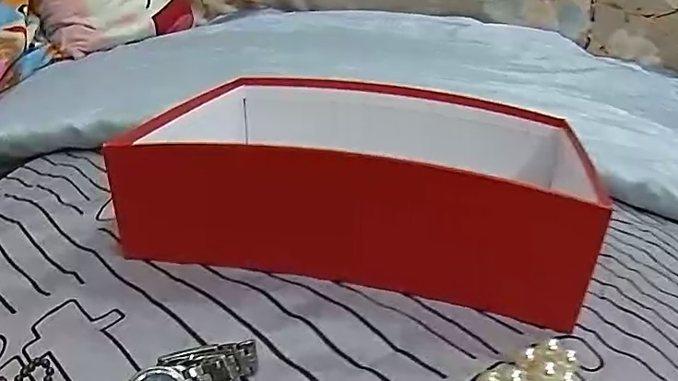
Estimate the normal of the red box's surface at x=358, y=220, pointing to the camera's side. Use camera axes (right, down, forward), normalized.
[-0.23, 0.36, -0.90]
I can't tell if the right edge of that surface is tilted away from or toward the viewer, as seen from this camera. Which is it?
Toward the viewer.
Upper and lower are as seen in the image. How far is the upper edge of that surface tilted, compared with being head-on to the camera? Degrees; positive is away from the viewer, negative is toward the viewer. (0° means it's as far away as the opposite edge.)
-24
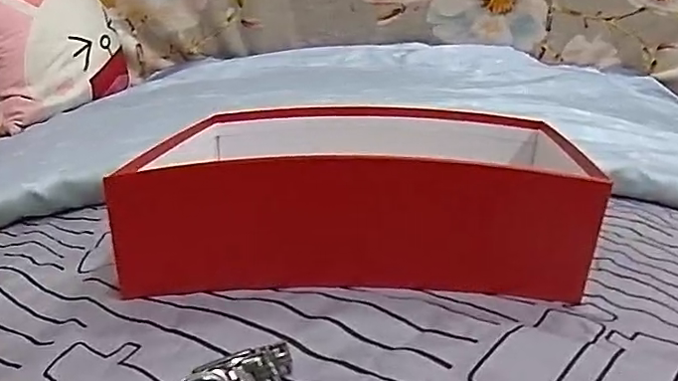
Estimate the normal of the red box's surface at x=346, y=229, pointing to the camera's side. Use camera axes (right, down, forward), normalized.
[-0.10, 0.29, -0.95]
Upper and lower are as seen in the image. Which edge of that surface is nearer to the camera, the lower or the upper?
The upper edge.
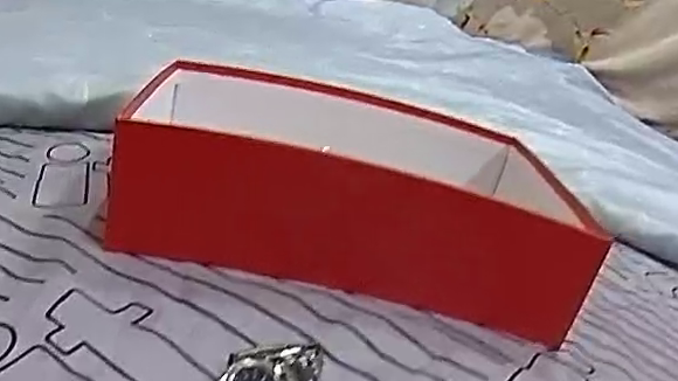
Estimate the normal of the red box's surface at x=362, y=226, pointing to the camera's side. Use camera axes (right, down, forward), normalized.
[0.03, 0.36, -0.93]
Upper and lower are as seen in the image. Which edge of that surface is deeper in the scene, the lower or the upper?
The lower edge.
